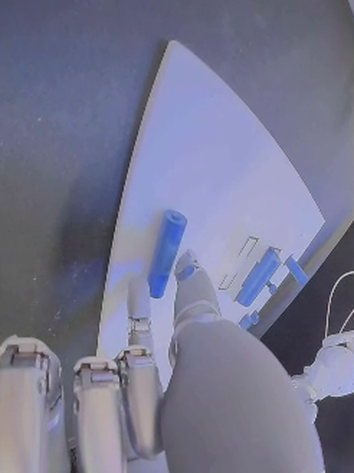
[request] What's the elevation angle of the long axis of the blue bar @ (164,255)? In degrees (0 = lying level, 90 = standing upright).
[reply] 2 degrees
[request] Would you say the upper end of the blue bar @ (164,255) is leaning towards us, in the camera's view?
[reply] yes
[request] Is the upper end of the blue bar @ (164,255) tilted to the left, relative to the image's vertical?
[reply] no
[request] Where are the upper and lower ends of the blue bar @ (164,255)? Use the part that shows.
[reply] (178,212) and (152,296)
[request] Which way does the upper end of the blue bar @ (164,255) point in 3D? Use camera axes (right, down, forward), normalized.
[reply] [0.35, -0.84, -0.41]
